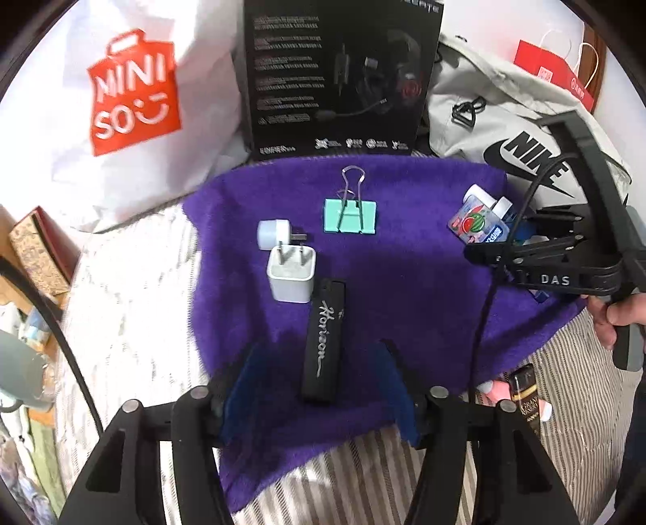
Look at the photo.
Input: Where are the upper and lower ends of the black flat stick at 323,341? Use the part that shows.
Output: 328,278 and 317,403
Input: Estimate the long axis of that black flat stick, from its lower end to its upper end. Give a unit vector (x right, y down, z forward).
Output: x=0.08, y=-0.81, z=0.59
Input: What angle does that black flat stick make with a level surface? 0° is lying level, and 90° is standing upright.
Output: 1 degree
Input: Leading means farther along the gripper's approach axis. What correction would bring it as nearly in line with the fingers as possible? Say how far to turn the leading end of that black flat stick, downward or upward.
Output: turn it 43 degrees down
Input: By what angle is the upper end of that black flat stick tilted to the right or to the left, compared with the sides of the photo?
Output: 5 degrees right
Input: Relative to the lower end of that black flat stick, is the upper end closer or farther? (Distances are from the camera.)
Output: farther
